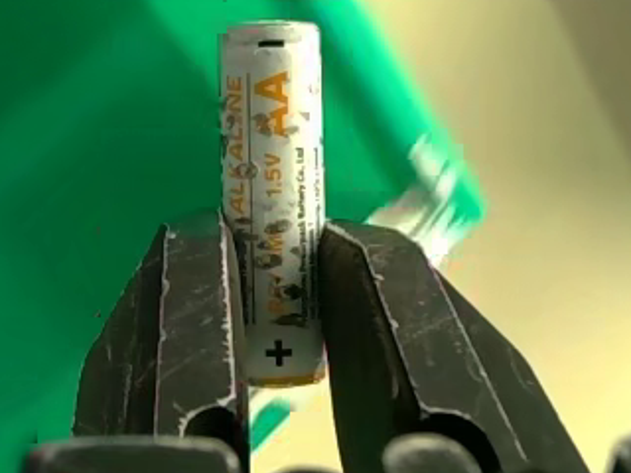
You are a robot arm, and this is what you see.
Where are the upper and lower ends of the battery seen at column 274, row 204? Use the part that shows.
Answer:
column 262, row 22 and column 287, row 385
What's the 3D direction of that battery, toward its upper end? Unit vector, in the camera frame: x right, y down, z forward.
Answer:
[-0.06, -1.00, -0.07]
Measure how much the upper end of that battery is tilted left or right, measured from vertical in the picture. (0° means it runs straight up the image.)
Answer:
left by 4 degrees
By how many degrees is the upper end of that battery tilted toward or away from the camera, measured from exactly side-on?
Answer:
toward by 2 degrees
